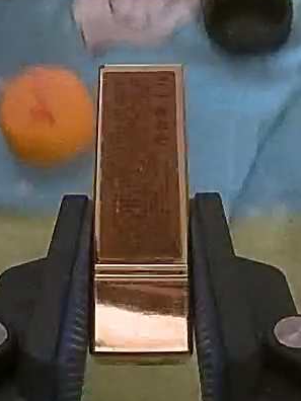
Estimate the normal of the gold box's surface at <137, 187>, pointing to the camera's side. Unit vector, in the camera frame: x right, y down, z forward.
x=-0.08, y=-0.41, z=-0.91
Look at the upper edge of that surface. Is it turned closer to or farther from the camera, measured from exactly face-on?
farther
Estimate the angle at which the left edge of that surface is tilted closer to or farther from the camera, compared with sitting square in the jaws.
farther by 5°
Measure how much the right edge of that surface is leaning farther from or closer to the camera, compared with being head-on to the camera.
closer by 6°
